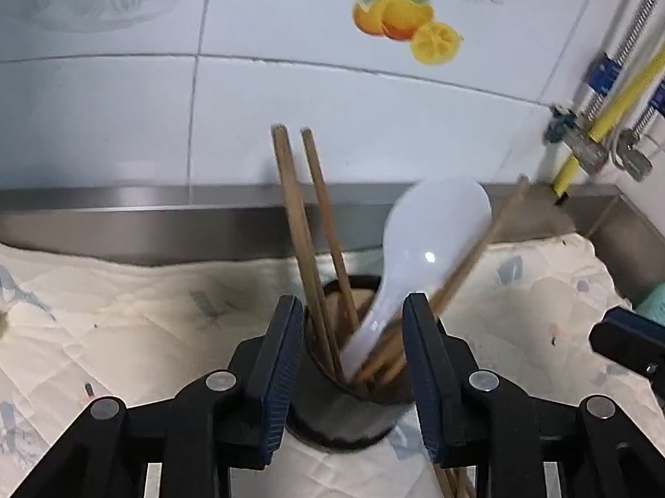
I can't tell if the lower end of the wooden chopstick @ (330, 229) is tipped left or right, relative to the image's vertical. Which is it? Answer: right
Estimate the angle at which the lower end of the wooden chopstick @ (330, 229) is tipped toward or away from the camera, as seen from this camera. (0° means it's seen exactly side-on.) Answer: away from the camera by 10 deg
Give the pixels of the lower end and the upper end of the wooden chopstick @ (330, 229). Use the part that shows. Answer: (355, 331) and (306, 128)
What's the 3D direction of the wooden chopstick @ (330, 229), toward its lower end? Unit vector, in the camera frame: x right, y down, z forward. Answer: (0.23, 0.95, 0.21)
